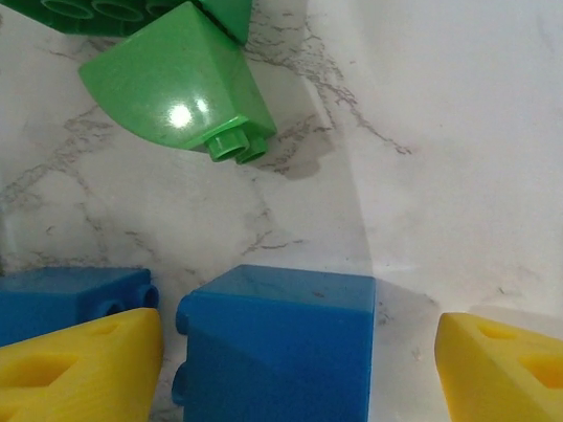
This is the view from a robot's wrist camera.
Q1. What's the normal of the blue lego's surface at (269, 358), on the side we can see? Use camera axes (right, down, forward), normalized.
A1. (-0.22, 0.06, -0.97)

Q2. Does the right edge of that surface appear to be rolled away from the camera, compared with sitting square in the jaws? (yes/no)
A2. no

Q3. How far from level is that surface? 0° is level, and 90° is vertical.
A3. 1 degree

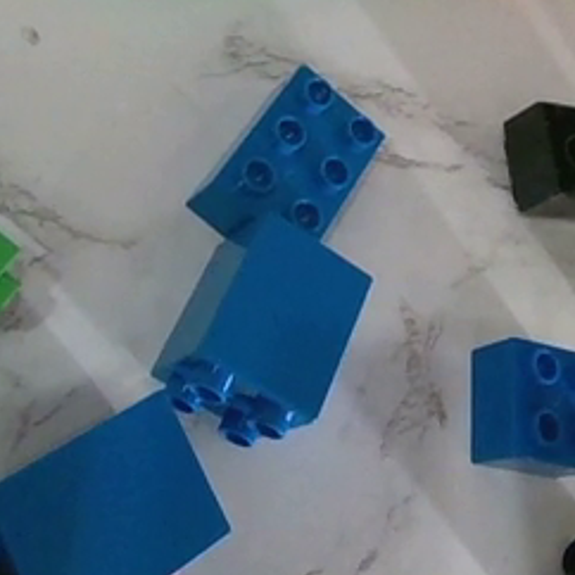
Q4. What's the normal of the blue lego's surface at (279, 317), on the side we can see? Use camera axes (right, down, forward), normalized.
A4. (0.44, -0.23, -0.87)

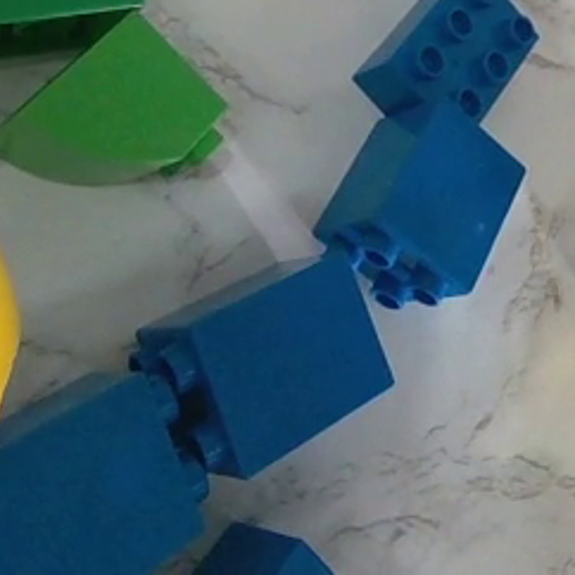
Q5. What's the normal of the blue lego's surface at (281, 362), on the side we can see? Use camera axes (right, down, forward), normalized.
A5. (0.46, -0.06, -0.89)

